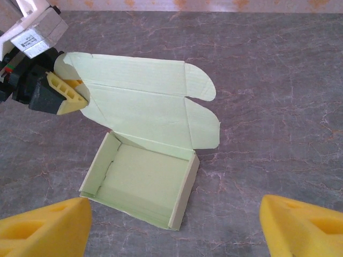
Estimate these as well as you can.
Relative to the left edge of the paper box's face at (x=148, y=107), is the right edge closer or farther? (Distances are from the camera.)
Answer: Closer
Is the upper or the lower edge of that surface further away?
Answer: Lower
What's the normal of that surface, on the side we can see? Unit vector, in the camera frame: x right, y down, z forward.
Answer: x=-0.36, y=0.76, z=-0.54
